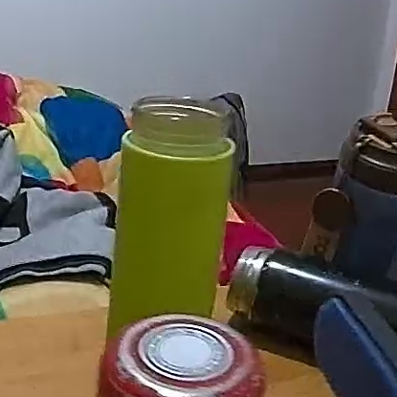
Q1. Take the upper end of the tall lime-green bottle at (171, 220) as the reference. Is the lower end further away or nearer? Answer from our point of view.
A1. Further away

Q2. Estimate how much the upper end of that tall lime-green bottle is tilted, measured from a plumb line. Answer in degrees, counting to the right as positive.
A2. 1

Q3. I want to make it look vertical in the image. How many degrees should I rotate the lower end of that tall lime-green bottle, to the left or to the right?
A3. Turn it to the right by 8°

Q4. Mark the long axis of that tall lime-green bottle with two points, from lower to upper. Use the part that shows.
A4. (153, 342) and (187, 98)

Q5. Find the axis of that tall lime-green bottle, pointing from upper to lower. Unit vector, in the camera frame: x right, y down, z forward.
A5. x=-0.13, y=0.93, z=0.35

